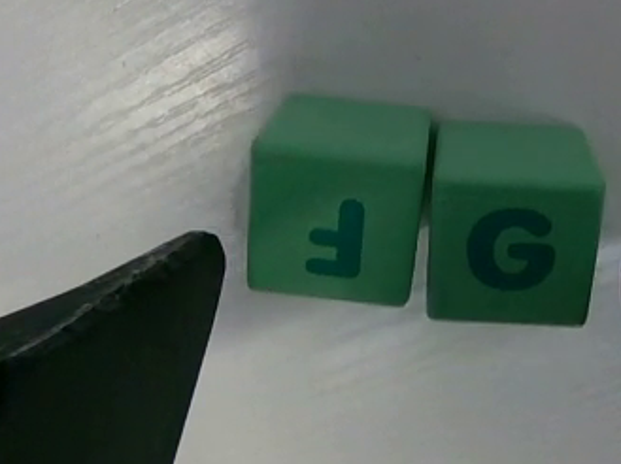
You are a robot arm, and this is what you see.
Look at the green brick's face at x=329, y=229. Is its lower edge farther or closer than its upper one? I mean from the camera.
Farther
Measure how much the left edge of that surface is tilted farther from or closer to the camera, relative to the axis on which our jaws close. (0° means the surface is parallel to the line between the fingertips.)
0 deg
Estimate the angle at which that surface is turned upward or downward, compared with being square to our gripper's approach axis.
26 deg upward
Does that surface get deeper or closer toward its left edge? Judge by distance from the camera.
Deeper
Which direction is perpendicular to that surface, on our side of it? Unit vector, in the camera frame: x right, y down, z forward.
x=-0.17, y=0.48, z=-0.86
